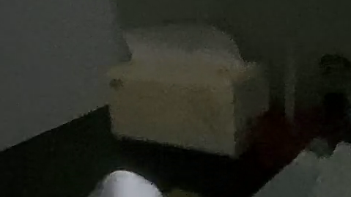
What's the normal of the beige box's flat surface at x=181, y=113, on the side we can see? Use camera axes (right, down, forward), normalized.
[-0.51, 0.21, -0.84]
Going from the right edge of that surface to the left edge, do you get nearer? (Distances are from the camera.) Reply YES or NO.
NO
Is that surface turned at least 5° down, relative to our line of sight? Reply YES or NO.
YES
